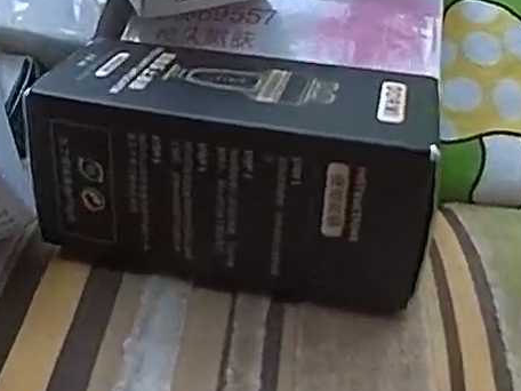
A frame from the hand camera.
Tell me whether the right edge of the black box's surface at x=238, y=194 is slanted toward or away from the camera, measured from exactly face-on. toward
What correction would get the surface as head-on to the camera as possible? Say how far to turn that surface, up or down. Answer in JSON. {"turn": "up", "degrees": 29}
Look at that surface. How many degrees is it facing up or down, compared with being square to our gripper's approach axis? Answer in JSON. {"direction": "down", "degrees": 3}
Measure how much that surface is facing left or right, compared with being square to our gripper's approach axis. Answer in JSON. {"direction": "left", "degrees": 14}
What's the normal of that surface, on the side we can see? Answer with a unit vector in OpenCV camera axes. (-0.21, 0.48, -0.85)
